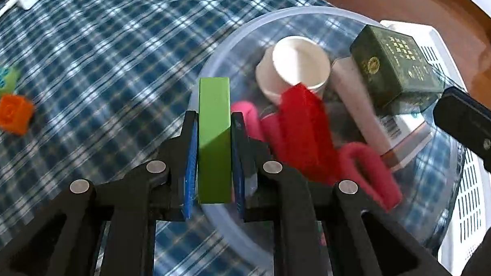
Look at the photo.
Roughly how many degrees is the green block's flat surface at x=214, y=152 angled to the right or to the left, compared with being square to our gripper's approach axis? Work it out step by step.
Normal (right, down, forward): (0.11, -0.13, -0.99)
Fingers: (-0.13, -0.57, 0.81)
Result: 2° left
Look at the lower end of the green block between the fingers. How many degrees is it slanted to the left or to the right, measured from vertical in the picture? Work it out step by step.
Ends: lower x=215, y=203; upper x=214, y=77
Result: 0°
